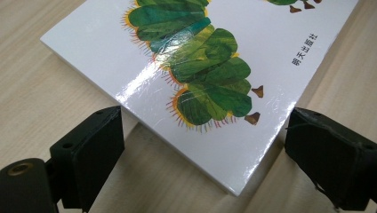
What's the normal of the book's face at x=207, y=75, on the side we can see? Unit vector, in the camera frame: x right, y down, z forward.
x=0.01, y=-0.30, z=-0.95

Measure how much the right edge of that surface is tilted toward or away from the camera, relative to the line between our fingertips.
away by 1°

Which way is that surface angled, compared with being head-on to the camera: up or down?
up

